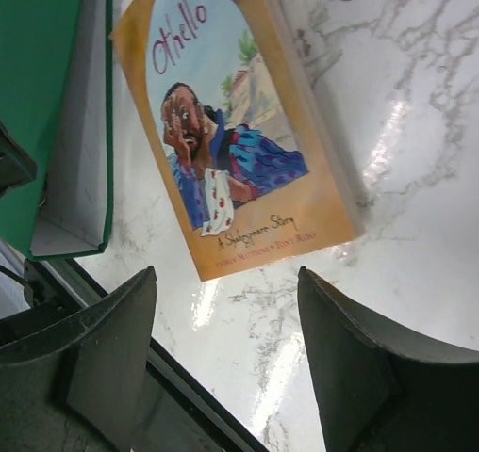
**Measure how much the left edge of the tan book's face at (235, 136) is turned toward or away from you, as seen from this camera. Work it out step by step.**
Normal (right, down, forward): (-0.68, 0.22, -0.70)
Result: away from me by 44°

